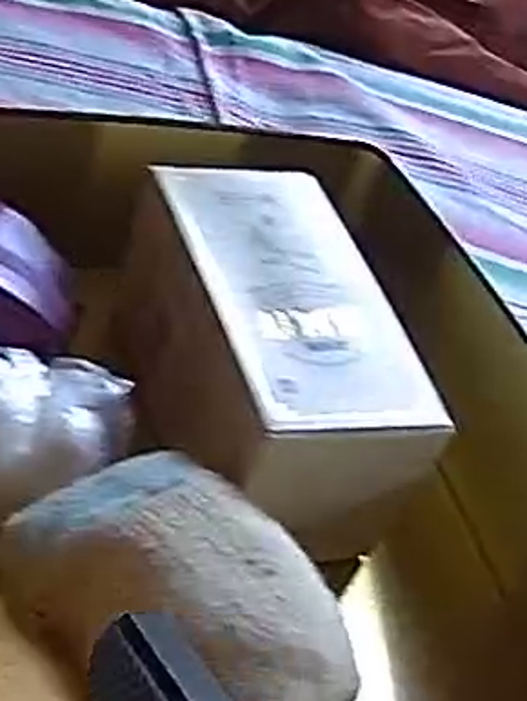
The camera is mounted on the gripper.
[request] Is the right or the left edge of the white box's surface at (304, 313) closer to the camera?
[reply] the left edge
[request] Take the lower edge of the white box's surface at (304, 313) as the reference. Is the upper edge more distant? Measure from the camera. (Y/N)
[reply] Y
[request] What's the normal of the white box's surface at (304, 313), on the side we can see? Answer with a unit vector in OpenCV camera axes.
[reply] x=0.33, y=-0.71, z=-0.62
